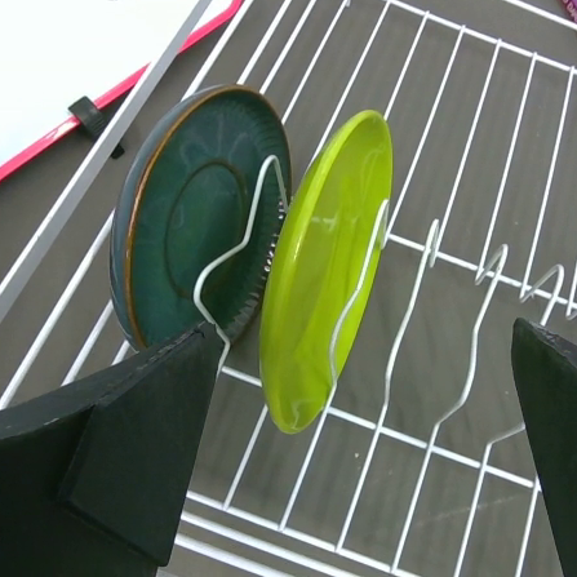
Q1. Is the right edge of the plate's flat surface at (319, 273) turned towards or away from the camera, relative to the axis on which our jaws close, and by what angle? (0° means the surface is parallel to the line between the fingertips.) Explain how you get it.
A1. Normal (right, down, forward): [0.91, 0.24, -0.34]
Line between the fingertips: [0.99, 0.00, -0.16]
Result: Away by 72°

